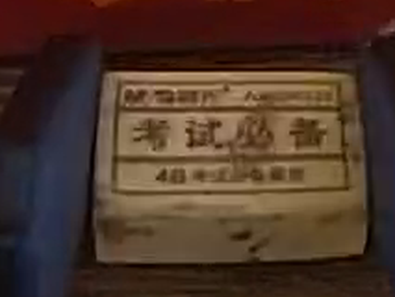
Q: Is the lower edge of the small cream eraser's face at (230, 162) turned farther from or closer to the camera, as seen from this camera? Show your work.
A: Normal (right, down, forward): x=-0.02, y=-0.61, z=-0.79
Result: Closer.
